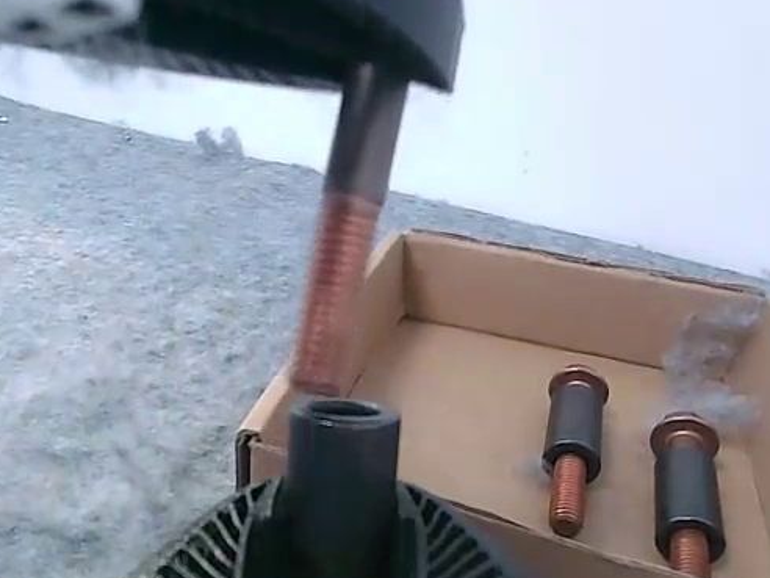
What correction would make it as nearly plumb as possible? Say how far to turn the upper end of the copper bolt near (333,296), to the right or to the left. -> turn it 10° left
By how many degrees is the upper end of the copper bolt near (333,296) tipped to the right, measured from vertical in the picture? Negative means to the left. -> 12
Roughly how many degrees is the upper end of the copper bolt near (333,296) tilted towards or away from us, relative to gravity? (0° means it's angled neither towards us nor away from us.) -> 23° away
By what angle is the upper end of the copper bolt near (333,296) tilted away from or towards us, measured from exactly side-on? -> 4° towards
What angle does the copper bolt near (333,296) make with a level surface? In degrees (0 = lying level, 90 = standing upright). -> 66°
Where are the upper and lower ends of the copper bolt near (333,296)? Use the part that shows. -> (354,196) and (312,394)
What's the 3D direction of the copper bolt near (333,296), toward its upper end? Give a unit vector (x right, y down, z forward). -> x=0.22, y=-0.98, z=-0.04
